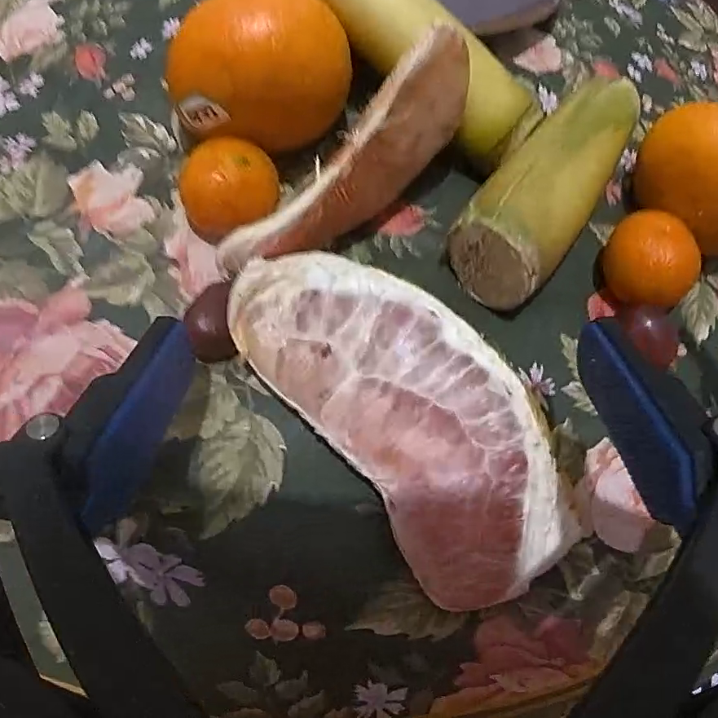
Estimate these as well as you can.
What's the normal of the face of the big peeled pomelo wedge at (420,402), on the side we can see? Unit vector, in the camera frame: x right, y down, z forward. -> x=-0.03, y=-0.23, z=-0.97
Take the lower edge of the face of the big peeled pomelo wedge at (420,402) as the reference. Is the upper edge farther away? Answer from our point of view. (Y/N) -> Y
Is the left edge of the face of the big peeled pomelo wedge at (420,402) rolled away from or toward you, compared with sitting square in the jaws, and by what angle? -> 0°
